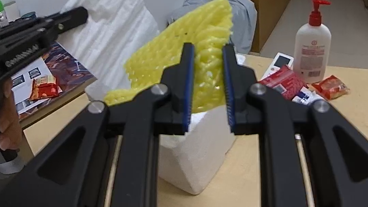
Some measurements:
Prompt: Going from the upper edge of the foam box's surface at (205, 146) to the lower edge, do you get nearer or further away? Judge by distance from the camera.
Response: Further away

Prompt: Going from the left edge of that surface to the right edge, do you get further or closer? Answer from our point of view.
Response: Further

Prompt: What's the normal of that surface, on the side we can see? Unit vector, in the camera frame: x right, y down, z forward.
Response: [0.80, 0.31, -0.50]

